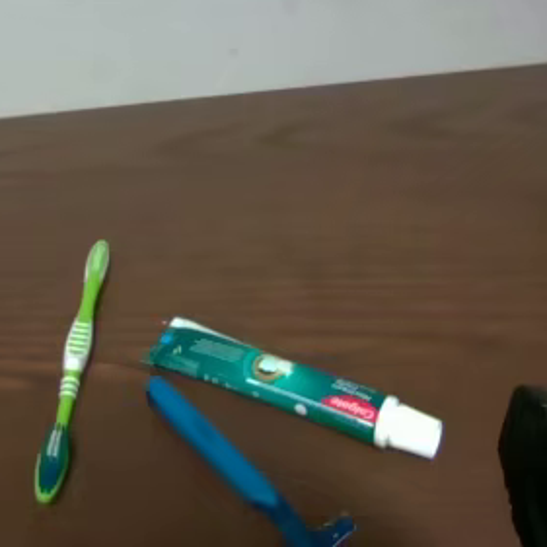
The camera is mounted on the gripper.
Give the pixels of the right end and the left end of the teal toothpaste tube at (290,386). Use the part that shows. (439,441) and (155,336)
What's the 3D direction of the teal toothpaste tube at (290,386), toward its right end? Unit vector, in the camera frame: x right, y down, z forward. x=0.89, y=0.23, z=-0.40
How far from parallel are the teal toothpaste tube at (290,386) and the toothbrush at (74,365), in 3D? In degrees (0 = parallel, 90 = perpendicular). 58 deg
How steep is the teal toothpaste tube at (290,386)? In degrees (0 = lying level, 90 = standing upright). 3 deg
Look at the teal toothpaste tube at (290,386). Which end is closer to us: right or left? the right end
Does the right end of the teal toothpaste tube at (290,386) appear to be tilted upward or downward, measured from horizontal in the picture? down
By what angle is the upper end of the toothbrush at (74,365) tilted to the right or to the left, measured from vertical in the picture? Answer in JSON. {"direction": "right", "degrees": 13}
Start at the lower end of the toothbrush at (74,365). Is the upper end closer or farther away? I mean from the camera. farther away
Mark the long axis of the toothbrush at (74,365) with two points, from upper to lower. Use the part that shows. (102,240) and (43,503)
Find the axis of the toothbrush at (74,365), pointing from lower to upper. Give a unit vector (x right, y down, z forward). x=-0.09, y=-0.64, z=0.77
